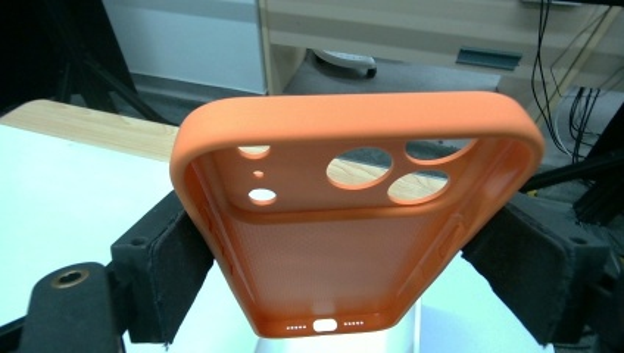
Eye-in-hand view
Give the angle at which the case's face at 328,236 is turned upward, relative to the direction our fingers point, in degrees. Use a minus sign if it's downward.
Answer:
-30
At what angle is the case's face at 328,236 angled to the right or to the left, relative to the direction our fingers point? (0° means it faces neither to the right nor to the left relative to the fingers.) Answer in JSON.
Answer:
{"direction": "right", "degrees": 3}
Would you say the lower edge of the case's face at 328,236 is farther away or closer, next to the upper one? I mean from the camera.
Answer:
Farther away
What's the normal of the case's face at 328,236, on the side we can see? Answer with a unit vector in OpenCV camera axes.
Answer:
(0.04, 0.74, -0.67)
